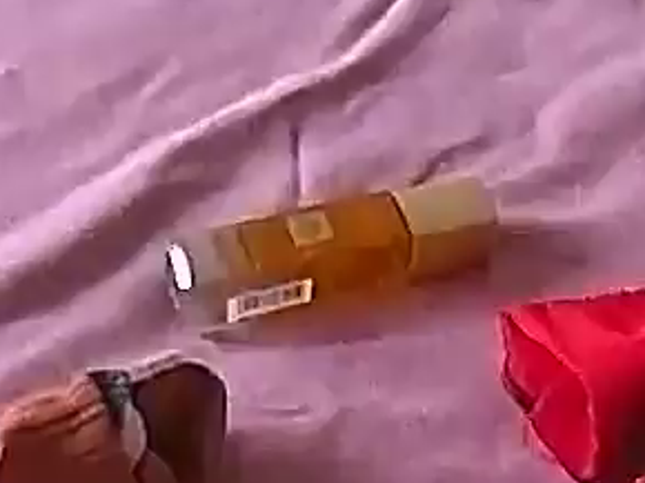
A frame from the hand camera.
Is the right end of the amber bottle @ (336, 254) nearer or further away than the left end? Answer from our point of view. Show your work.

Ends: right (501, 219); left (172, 294)
Axis, left to right (right, down, forward): x=0.95, y=-0.20, z=0.25
Result: Further away

